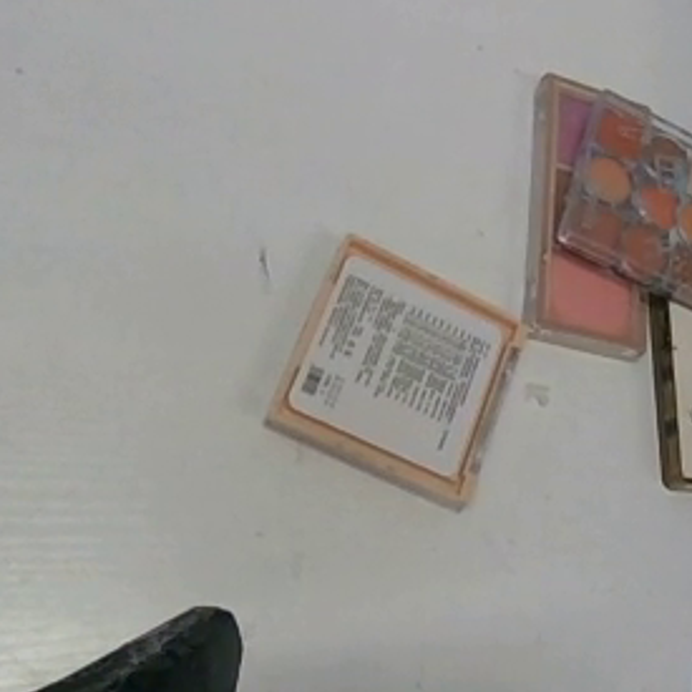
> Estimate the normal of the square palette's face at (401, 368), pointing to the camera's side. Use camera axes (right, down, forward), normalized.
(0.26, -0.35, -0.90)
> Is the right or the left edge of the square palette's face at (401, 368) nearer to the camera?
Left
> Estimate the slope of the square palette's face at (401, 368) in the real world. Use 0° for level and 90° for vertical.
1 degree
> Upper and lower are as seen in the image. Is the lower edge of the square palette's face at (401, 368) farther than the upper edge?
No
